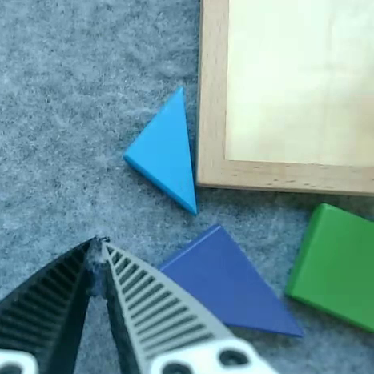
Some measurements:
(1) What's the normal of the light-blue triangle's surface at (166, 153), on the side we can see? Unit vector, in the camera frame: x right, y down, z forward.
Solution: x=0.10, y=-0.15, z=-0.98
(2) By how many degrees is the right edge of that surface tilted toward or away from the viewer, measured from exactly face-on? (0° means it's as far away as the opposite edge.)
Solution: Away by 2 degrees
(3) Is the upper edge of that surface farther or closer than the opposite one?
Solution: Farther
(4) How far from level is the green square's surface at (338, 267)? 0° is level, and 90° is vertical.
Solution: 5 degrees
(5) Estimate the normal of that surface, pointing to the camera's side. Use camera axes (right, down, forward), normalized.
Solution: x=0.05, y=-0.19, z=-0.98
